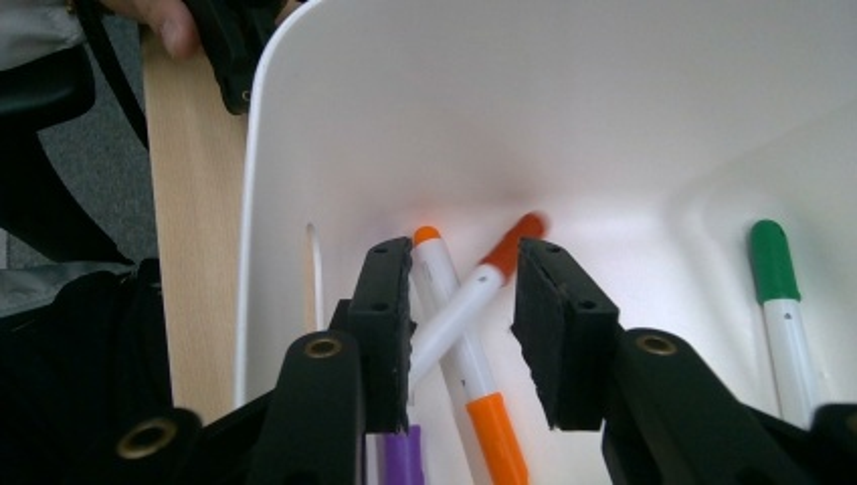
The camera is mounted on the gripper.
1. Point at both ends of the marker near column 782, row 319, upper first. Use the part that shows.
column 764, row 220 and column 803, row 427
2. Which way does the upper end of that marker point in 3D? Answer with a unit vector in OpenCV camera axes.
x=0.04, y=-0.96, z=0.28
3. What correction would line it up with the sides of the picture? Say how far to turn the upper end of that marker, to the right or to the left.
turn it to the right by 11 deg
